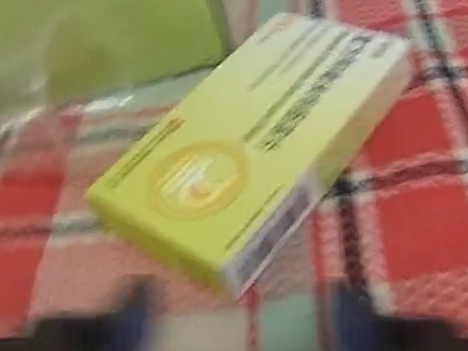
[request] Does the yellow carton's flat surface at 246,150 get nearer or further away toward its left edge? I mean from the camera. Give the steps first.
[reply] Normal (right, down, forward): x=-0.23, y=-0.67, z=-0.71
Result: Further away
